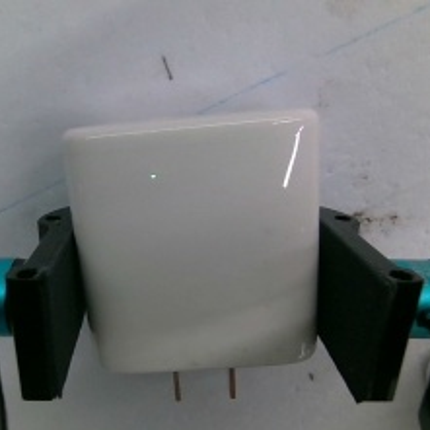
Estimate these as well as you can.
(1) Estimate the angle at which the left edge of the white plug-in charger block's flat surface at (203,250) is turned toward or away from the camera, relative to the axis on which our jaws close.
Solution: 2° away
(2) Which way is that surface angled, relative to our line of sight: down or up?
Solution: down
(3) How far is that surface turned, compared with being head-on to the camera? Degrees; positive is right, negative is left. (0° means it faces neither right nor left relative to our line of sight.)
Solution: 5
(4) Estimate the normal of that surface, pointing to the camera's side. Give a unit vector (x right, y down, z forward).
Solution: [0.11, 0.21, -0.97]
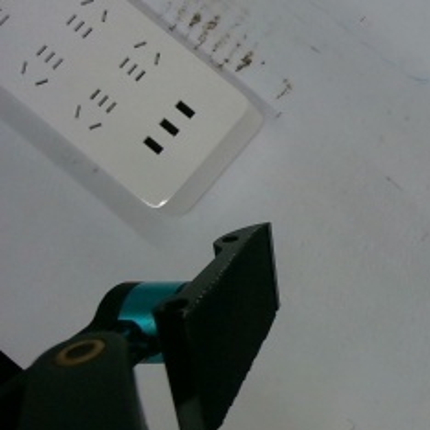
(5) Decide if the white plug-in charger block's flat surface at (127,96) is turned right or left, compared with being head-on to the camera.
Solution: left
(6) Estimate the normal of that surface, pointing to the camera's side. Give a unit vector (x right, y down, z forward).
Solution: [-0.37, -0.10, -0.92]
